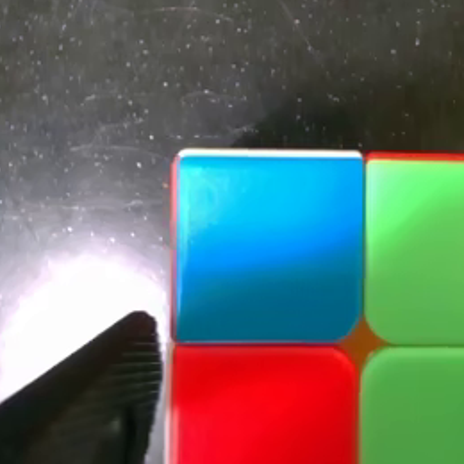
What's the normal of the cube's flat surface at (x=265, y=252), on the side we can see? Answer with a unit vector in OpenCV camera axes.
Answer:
[-0.09, 0.10, -0.99]
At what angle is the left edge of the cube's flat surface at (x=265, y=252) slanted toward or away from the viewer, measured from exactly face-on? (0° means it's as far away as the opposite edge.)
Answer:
2 degrees away
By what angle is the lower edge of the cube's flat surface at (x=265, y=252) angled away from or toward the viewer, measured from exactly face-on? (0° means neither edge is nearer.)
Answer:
8 degrees away
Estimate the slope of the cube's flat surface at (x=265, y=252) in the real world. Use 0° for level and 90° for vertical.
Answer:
2 degrees
